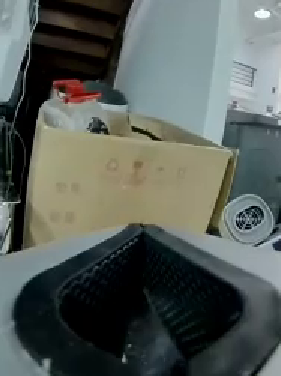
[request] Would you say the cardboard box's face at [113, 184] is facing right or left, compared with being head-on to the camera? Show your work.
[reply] Normal (right, down, forward): (0.32, 0.42, -0.85)
Result: Right
